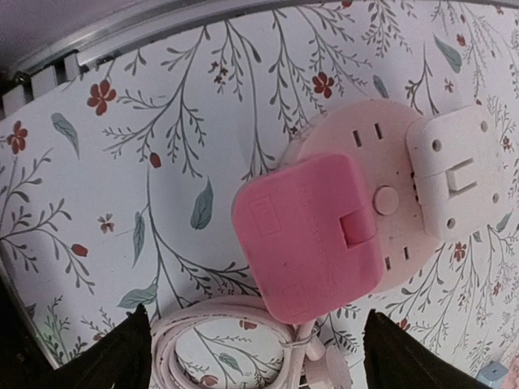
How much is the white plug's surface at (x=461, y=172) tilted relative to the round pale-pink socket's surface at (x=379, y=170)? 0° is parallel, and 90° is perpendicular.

8 degrees

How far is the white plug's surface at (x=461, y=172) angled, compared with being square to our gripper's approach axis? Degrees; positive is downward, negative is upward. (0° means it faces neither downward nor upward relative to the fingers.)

-16

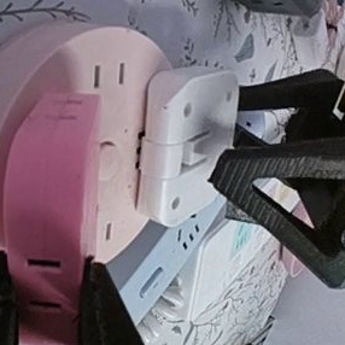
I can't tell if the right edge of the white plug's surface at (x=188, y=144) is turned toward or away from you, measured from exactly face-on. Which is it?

away from me

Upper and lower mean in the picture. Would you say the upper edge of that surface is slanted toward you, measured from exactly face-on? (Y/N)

Y

